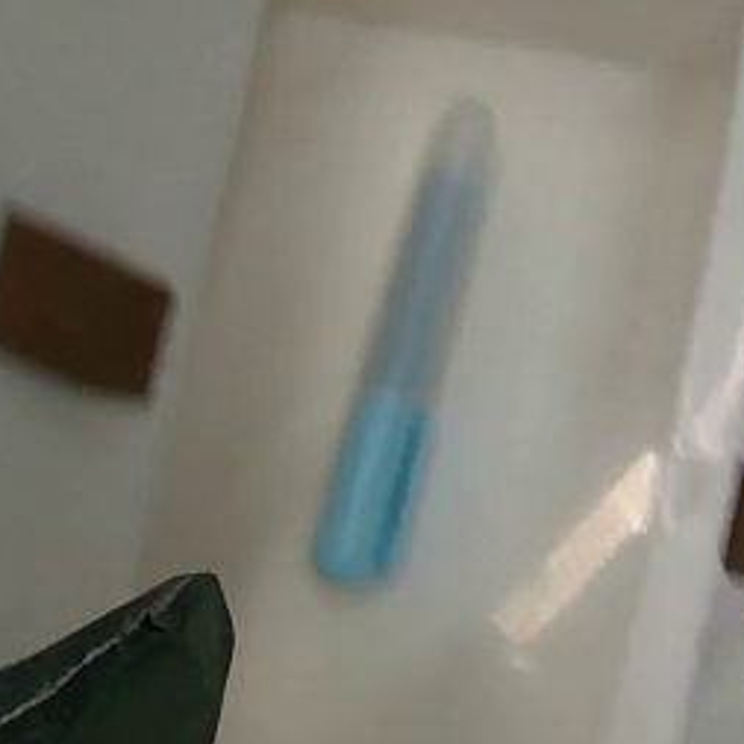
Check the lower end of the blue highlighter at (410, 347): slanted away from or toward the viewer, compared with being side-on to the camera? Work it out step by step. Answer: Ends: lower (350, 586); upper (473, 100)
Axis, upper to lower (right, down, forward): (-0.25, 0.95, -0.19)
Result: Toward
